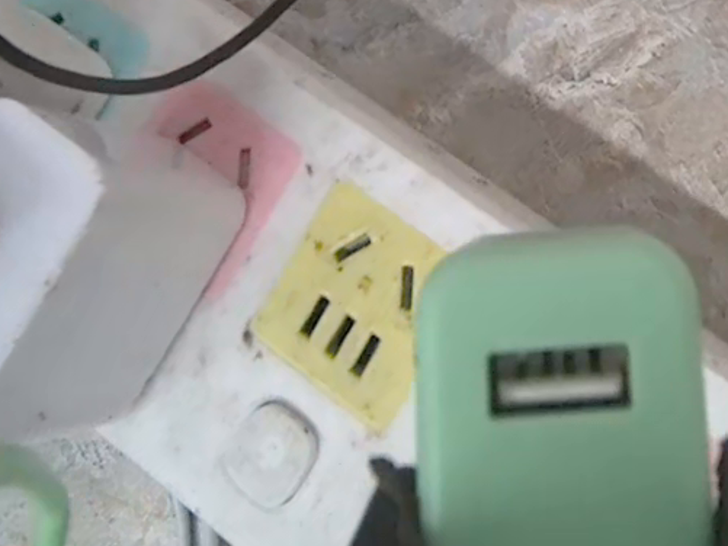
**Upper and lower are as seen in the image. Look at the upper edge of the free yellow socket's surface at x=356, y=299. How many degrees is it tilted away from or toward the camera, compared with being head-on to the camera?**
4 deg toward

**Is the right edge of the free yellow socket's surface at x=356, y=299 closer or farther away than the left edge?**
closer

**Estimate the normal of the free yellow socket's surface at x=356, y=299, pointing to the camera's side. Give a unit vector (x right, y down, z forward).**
(-0.34, 0.04, -0.94)

